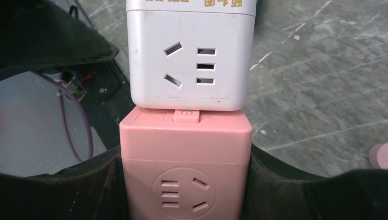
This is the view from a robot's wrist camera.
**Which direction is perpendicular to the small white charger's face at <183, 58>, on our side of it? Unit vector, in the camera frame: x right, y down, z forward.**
[0.00, 0.27, -0.96]

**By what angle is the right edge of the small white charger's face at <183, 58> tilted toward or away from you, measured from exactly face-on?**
3 degrees toward

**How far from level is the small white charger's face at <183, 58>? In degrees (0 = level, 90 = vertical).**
28 degrees

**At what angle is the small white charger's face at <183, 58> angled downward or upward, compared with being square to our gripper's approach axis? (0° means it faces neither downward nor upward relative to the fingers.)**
35 degrees up

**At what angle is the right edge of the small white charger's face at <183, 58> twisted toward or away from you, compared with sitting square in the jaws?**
1 degree away

